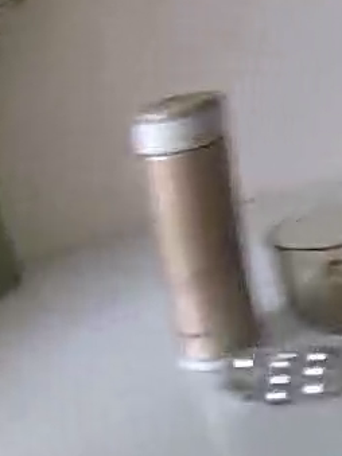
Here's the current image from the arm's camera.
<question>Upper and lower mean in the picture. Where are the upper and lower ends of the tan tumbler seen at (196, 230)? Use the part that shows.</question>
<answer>(177, 96) and (224, 363)</answer>
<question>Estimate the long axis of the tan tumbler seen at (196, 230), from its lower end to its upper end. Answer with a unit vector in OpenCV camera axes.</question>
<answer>x=-0.22, y=-0.94, z=-0.27</answer>
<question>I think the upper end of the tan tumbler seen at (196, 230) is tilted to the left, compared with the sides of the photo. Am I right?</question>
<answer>Yes</answer>
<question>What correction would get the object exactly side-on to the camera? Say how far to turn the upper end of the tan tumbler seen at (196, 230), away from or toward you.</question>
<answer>Turn it 17° away from me</answer>
